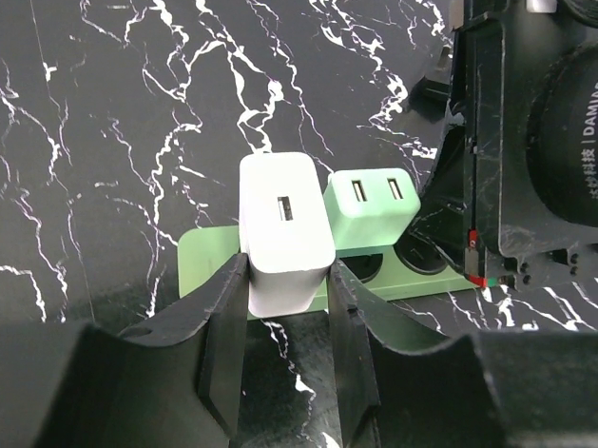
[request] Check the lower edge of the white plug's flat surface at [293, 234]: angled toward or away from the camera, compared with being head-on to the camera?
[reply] Toward.
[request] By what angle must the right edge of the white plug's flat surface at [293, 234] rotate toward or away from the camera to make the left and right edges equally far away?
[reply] Turn it 7° toward the camera.
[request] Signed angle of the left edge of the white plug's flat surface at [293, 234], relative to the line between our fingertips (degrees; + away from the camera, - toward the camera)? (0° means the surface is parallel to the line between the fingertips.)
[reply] -6
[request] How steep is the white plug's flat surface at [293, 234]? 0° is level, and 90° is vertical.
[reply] 4°.
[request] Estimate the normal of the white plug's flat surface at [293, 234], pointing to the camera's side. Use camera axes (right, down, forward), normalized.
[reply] x=0.13, y=-0.45, z=-0.88
